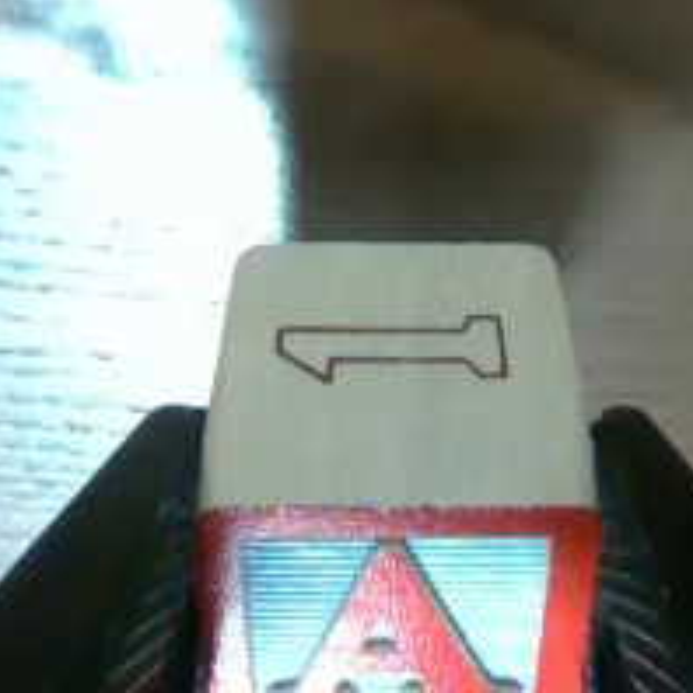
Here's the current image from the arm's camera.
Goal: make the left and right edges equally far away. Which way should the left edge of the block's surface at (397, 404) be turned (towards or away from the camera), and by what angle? 0°
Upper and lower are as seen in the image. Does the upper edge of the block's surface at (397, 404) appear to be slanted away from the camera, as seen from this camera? yes
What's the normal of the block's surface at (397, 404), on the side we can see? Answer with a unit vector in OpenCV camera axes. x=-0.03, y=-0.73, z=-0.69
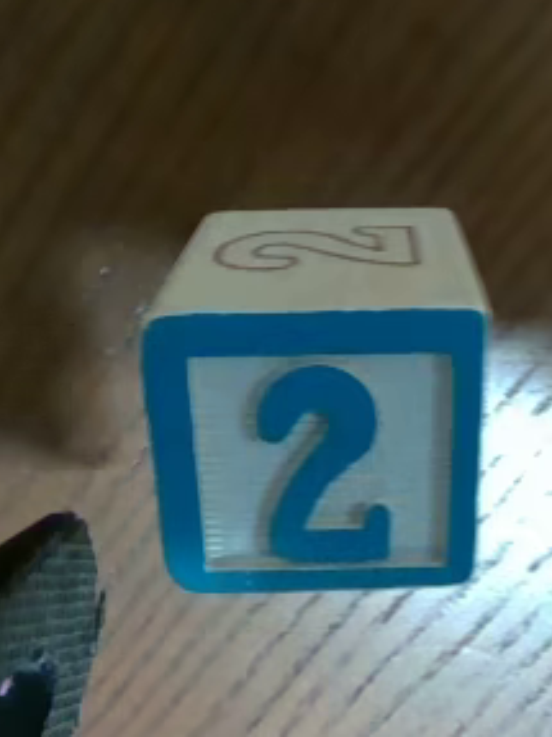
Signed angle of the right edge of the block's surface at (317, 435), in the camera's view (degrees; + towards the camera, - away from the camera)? 4
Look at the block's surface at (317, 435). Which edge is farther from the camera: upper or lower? lower
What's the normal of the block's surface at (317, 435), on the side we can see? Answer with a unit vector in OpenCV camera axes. x=-0.10, y=0.43, z=-0.90
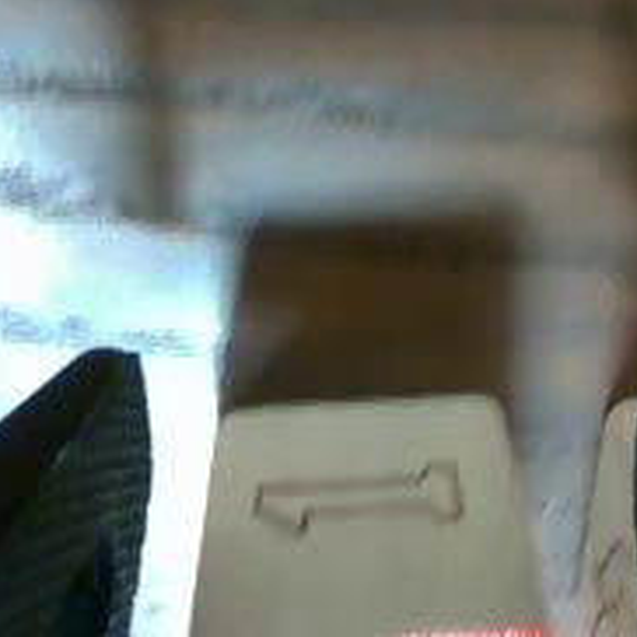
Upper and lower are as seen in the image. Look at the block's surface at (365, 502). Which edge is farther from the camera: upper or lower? upper
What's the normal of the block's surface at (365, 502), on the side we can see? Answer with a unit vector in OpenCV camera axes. x=-0.03, y=-0.85, z=-0.53
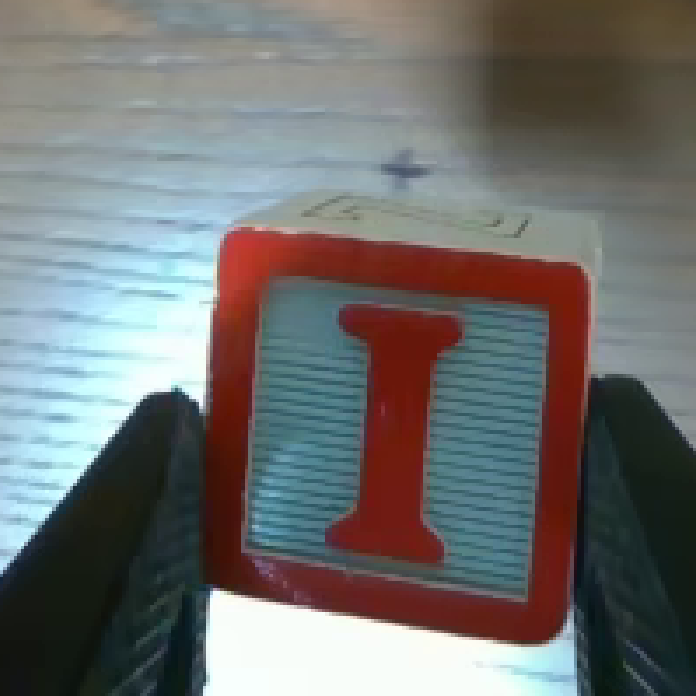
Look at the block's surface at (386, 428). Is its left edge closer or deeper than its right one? deeper
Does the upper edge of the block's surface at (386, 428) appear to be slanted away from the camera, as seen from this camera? no
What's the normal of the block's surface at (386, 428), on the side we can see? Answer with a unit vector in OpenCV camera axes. x=-0.19, y=0.16, z=-0.97
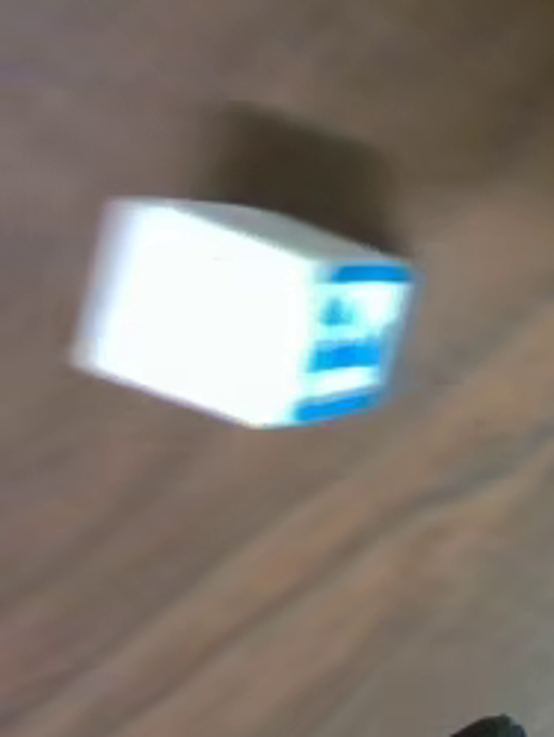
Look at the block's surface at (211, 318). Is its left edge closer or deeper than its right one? deeper
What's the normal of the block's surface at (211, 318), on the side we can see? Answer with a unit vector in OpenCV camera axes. x=-0.54, y=0.13, z=-0.83
